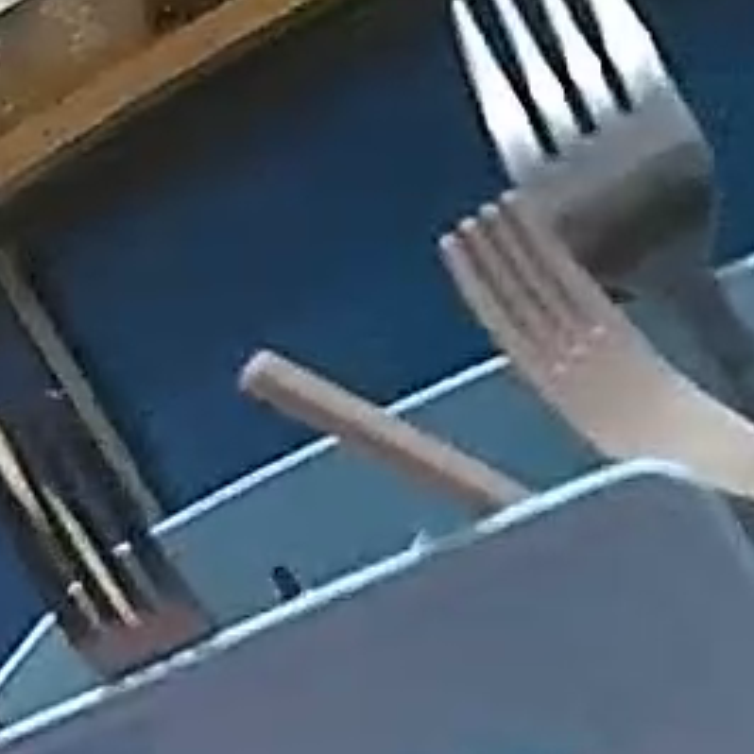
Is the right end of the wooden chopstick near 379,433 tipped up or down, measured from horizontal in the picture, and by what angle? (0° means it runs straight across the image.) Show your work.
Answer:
Ends: right 517,503; left 241,365
Result: down by 27 degrees
